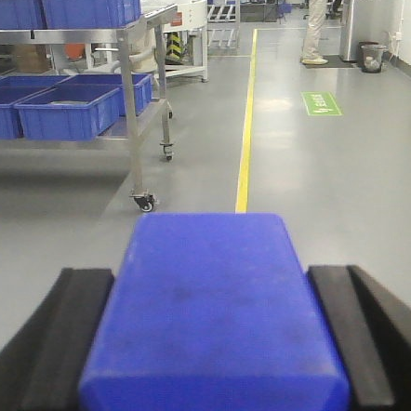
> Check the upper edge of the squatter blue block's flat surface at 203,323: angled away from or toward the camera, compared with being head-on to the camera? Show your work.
Normal (right, down, forward): (-0.03, -0.89, -0.46)
Result: Away
